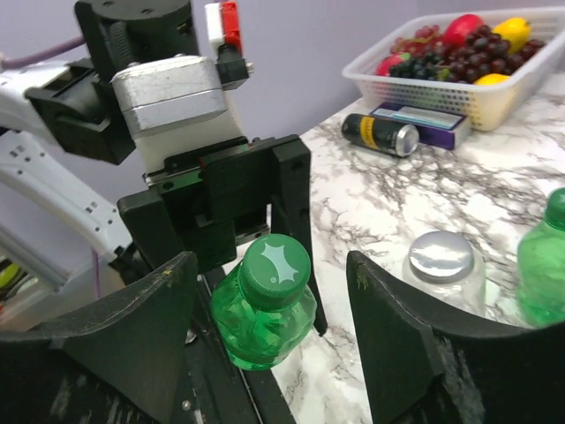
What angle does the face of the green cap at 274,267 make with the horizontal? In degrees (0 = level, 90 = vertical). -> 32°
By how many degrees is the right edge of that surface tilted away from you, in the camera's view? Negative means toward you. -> 5
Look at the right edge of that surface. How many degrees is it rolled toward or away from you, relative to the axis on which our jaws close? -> 7° away
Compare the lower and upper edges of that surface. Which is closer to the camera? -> lower
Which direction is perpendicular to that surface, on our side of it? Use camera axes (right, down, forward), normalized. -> [0.10, -0.52, -0.85]
